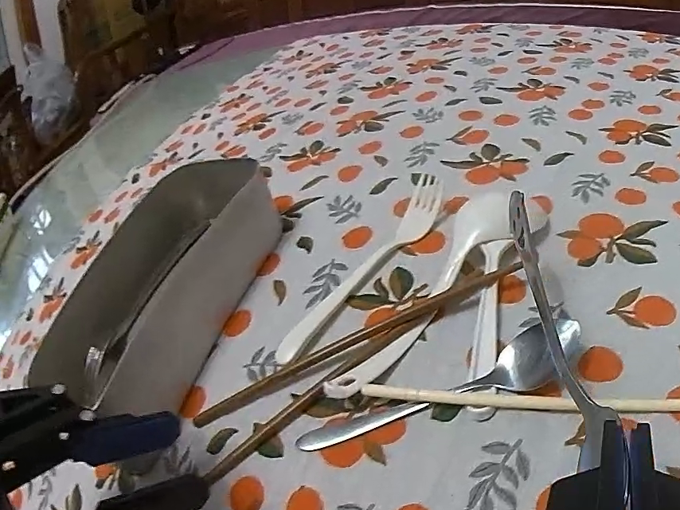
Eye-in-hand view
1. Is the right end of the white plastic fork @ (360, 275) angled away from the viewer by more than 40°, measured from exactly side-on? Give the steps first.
Ends: right (450, 193); left (278, 362)
Axis, left to right (right, down, forward): x=0.71, y=-0.61, z=0.36
Result: No
